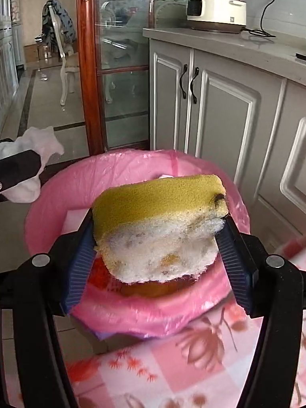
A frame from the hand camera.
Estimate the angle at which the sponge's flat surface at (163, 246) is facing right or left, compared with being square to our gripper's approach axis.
8° right
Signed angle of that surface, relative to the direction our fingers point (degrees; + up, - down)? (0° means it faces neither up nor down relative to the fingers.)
-15
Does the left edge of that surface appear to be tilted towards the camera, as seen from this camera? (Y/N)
Y
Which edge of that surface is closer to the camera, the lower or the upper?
upper
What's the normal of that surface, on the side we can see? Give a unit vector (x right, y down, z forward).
(0.12, 0.66, -0.74)
